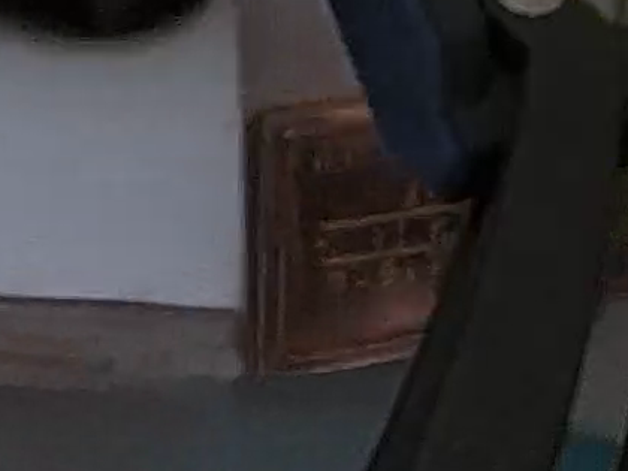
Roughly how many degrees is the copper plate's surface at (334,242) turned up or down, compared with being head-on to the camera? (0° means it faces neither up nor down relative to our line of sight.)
6° down
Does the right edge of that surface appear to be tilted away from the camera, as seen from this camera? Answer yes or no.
Yes
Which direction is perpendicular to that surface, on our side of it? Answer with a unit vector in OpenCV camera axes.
x=0.21, y=0.09, z=-0.97
